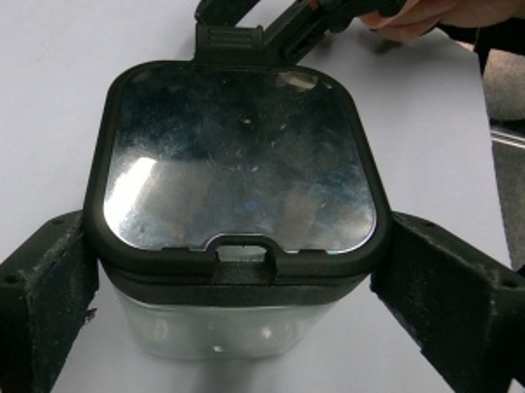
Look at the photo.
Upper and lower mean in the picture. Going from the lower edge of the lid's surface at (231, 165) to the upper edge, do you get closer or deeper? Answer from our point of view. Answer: Deeper.
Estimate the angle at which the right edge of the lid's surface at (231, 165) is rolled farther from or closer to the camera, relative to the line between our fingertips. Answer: 2° farther from the camera.
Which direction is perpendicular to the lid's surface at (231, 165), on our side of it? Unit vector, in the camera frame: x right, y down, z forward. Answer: x=0.17, y=-0.52, z=-0.83
